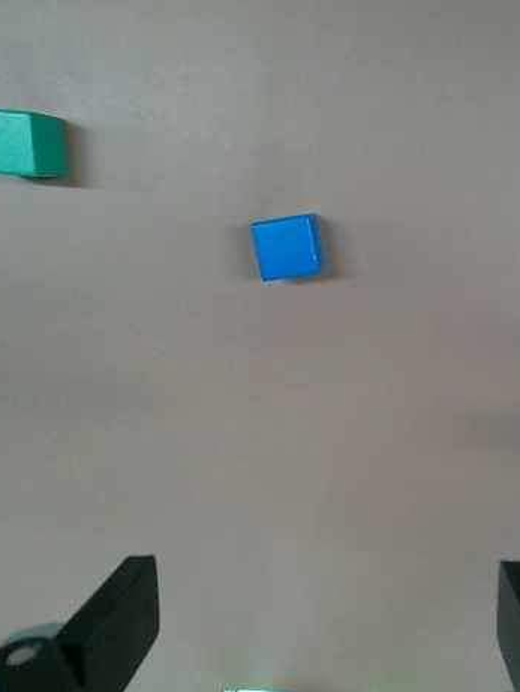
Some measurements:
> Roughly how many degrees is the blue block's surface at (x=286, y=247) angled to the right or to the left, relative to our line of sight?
7 deg left.
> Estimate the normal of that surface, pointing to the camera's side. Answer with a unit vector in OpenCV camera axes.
x=-0.17, y=0.26, z=-0.95
